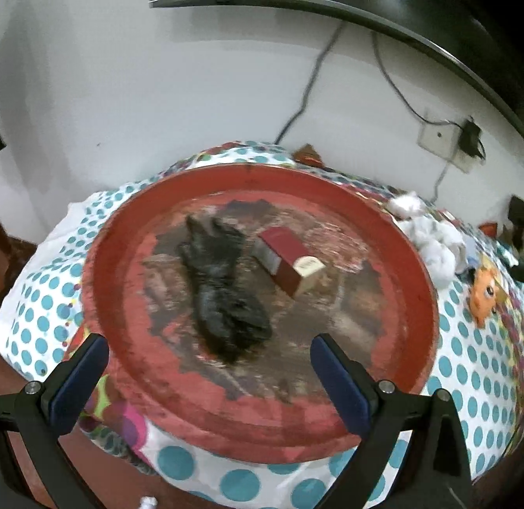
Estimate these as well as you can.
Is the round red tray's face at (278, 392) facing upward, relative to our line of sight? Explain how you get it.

Normal (right, down, forward): x=0.16, y=-0.73, z=-0.67
Result: yes

